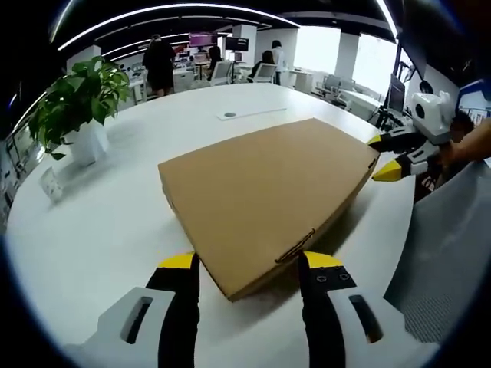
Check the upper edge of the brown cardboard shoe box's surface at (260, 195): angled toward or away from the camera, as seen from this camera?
Away from the camera
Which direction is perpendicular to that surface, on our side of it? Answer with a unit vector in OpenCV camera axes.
x=0.03, y=-0.70, z=-0.72
